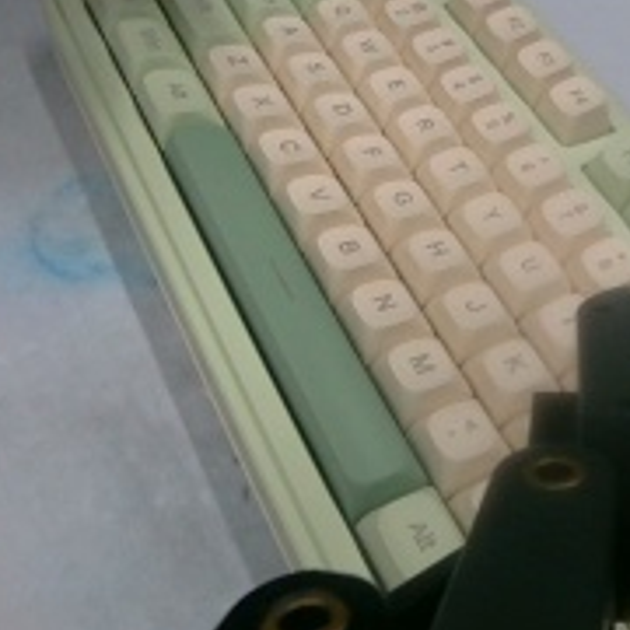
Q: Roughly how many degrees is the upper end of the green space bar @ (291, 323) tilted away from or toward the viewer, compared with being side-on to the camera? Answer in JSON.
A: {"direction": "away", "degrees": 37}
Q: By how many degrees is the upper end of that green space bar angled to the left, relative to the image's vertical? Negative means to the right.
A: 28
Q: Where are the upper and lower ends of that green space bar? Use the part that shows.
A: (185, 124) and (388, 505)
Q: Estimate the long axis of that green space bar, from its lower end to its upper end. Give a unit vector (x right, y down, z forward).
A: (-0.38, -0.73, 0.56)
